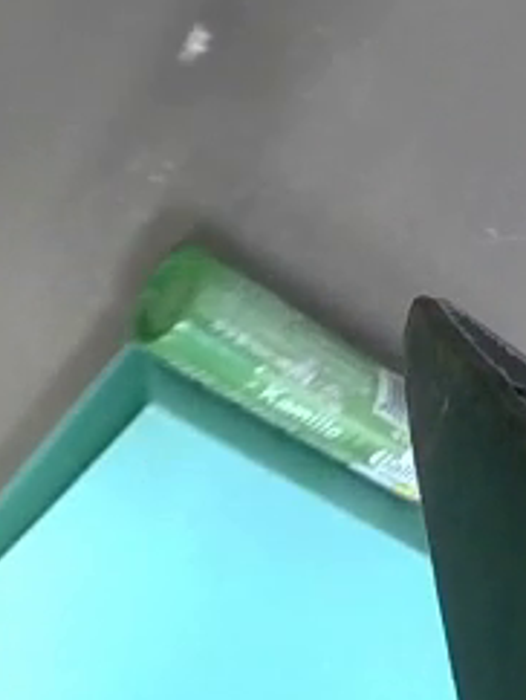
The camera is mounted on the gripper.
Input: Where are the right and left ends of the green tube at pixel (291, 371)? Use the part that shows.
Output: (436, 470) and (152, 275)
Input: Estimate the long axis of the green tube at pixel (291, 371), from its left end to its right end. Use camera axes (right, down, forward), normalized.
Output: (0.74, 0.50, 0.45)
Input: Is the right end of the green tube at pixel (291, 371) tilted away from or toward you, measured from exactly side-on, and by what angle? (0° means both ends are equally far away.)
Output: 29 degrees away
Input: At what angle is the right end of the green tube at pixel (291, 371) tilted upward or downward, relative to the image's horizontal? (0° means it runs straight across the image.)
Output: 35 degrees down
